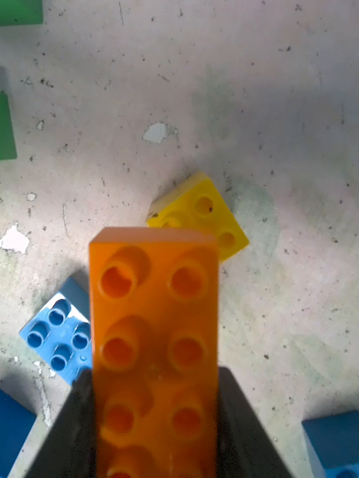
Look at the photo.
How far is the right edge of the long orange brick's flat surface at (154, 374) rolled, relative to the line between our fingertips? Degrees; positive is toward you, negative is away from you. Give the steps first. Normal (right, down, forward): x=0.07, y=0.18, z=-0.98
Line between the fingertips: x=1.00, y=0.00, z=0.09
Result: 1
